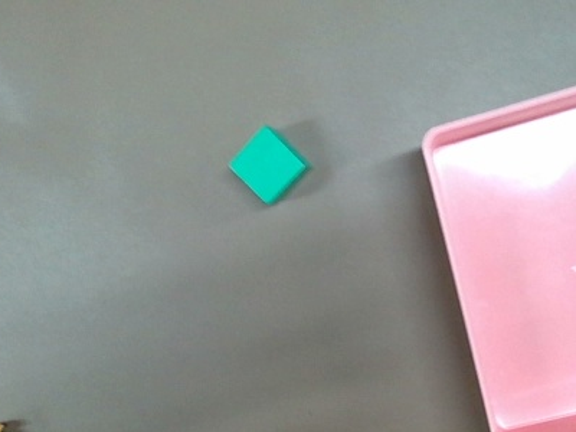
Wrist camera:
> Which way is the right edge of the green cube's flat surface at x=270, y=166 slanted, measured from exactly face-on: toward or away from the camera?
toward
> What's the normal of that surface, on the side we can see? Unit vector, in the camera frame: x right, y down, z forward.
[-0.18, 0.11, -0.98]
